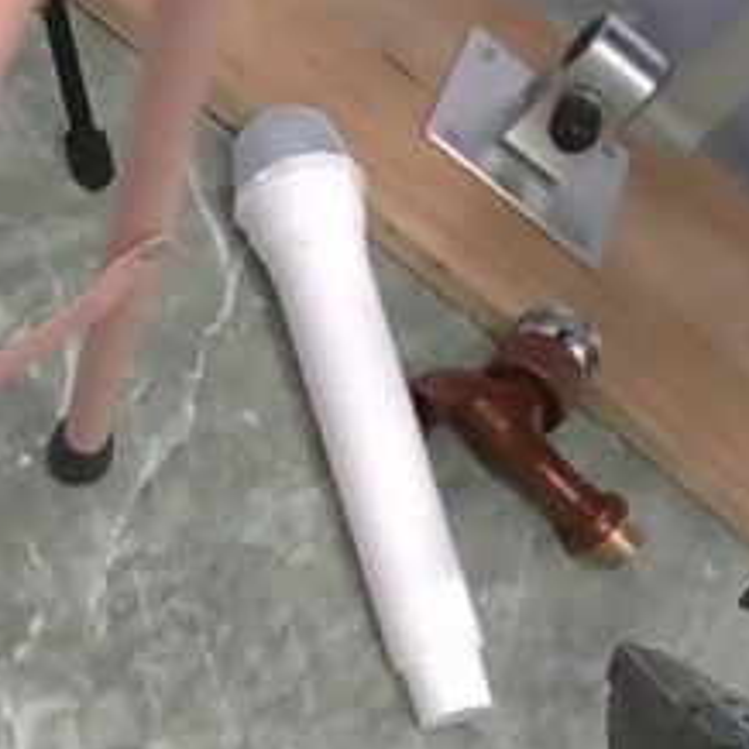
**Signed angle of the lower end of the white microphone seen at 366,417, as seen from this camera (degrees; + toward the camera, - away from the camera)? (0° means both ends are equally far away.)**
21

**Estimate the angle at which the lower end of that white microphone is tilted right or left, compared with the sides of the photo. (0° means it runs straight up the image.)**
Right by 17 degrees.

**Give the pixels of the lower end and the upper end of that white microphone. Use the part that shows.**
462,720 and 270,111

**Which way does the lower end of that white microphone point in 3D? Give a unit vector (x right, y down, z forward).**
(0.29, 0.88, -0.37)

